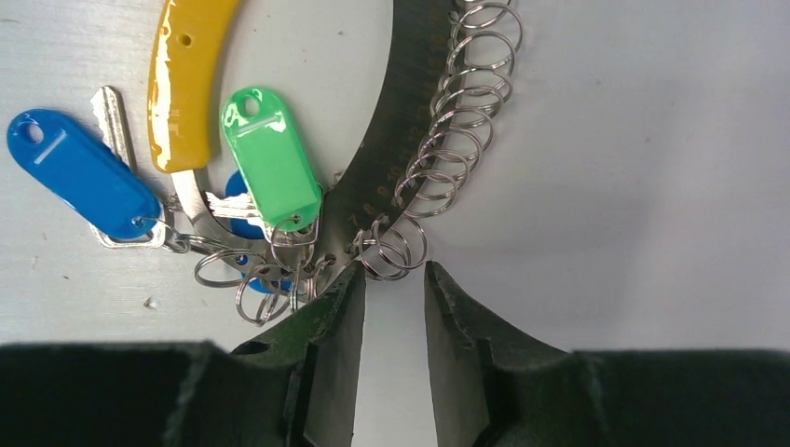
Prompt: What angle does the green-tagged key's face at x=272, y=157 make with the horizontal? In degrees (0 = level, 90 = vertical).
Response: 12°

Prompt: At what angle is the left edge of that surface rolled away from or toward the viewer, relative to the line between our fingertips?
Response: 9° toward the viewer

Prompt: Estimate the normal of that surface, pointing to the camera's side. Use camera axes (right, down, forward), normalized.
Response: [0.15, 0.10, -0.98]

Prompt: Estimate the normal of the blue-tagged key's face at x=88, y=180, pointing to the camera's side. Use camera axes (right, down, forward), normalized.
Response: [0.16, 0.26, -0.95]

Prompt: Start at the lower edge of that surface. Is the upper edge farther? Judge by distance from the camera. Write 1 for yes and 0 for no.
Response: 0

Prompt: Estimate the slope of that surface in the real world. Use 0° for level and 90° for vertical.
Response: 3°

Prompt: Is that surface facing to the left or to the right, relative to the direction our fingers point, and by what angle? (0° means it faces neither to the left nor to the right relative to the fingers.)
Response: 11° to the right

